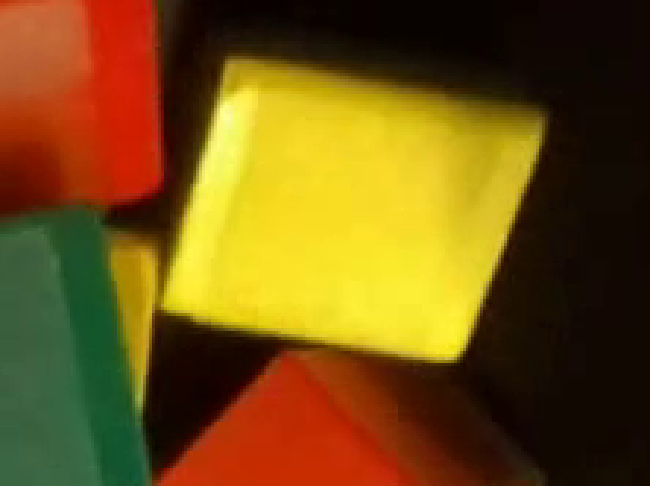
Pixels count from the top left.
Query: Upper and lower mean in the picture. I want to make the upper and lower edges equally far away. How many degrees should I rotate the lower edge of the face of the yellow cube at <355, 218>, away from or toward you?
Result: turn it 24 deg toward me
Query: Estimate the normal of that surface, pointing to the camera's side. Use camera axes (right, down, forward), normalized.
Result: (0.07, 0.42, -0.91)
